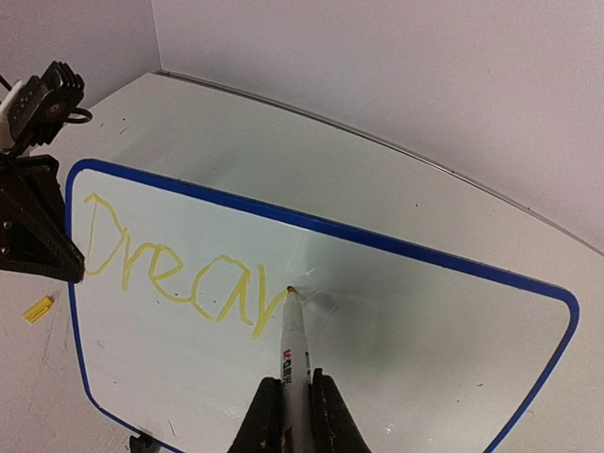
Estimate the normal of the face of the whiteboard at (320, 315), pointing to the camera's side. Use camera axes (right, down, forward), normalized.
x=-0.18, y=0.26, z=-0.95
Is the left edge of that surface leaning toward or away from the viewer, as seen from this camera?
away
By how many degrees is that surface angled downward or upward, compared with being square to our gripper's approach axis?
up by 11 deg
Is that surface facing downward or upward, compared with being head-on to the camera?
down
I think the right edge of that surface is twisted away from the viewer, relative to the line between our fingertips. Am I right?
no
